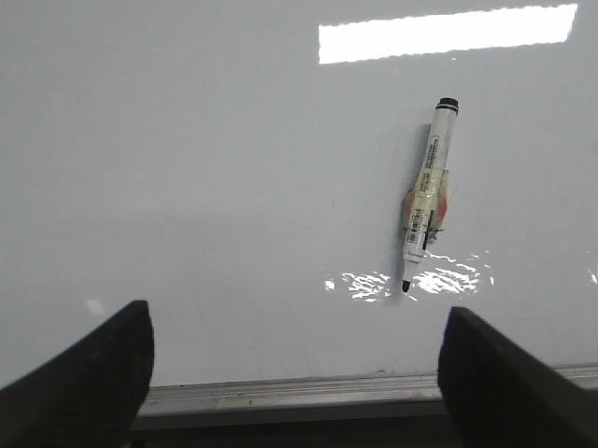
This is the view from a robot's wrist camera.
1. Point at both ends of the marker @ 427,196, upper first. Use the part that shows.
450,98 and 405,291
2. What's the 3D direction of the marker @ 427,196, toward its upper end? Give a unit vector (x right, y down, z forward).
x=0.24, y=-0.97, z=0.02
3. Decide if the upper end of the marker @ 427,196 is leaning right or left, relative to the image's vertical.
Right.
